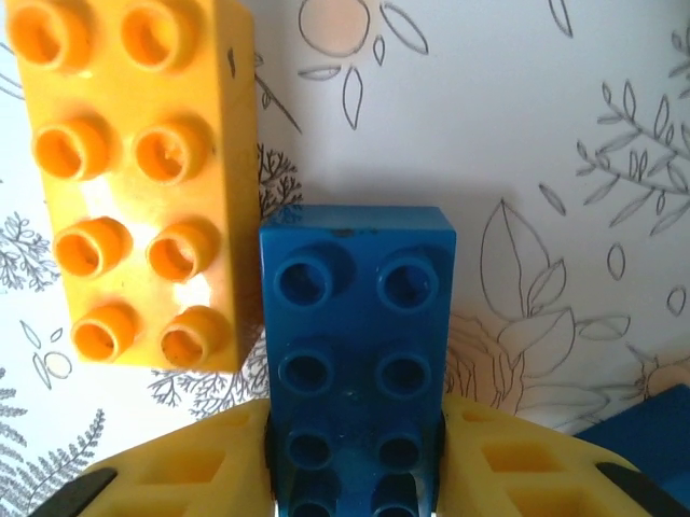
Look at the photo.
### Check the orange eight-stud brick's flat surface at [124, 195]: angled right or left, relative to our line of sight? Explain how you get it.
Normal (right, down, forward): [-0.09, 0.31, -0.95]
Result: Left.

